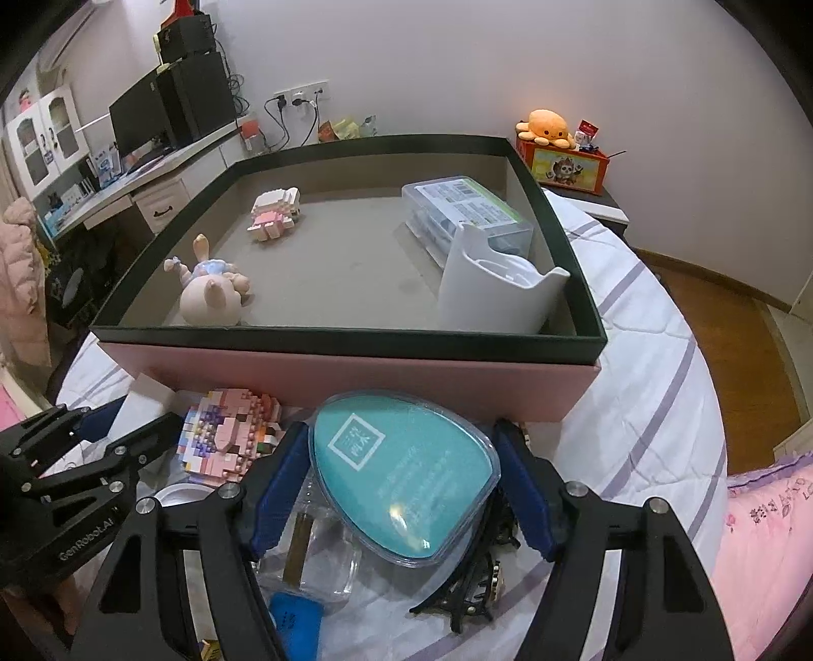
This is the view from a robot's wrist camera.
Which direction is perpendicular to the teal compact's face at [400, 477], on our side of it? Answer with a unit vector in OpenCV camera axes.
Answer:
(-0.16, -0.66, -0.74)
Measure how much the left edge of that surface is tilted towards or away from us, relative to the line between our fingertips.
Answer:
Away from us by 10°.
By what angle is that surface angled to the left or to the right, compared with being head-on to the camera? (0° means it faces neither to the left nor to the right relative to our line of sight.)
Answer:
To the left by 10°.
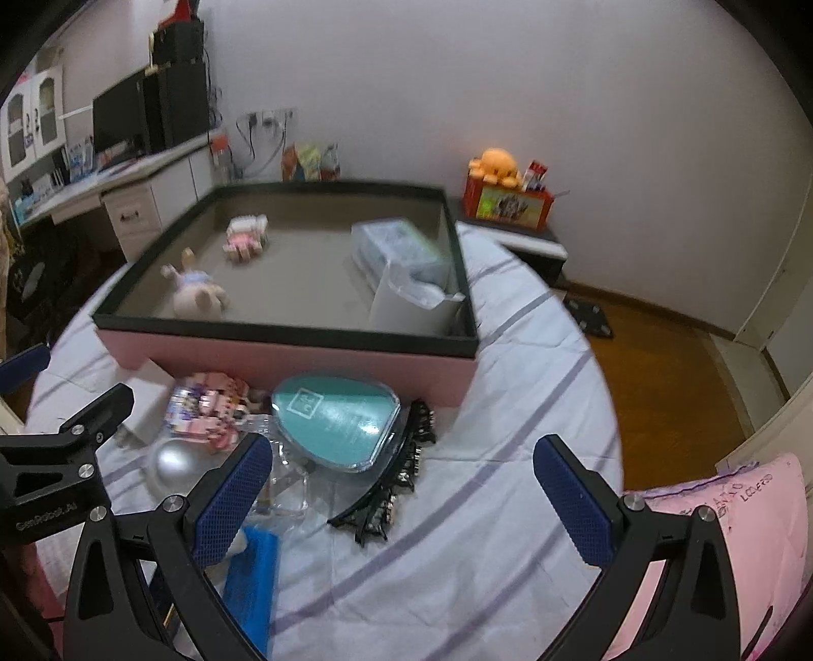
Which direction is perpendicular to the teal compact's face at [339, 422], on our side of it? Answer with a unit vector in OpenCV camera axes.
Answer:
(0.01, -0.70, -0.72)
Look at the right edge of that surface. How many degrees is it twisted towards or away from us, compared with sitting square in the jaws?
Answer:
0°.
